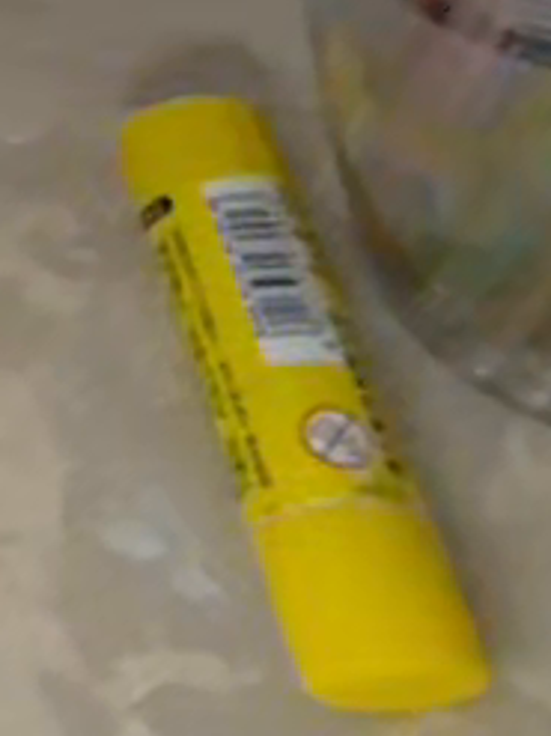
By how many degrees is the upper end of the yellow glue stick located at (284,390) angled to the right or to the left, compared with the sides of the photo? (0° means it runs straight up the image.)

21° to the left

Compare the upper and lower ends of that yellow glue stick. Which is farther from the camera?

the upper end

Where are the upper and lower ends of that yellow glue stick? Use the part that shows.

(172,100) and (409,711)

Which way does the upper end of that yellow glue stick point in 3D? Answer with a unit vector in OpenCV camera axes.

x=-0.25, y=-0.92, z=0.29

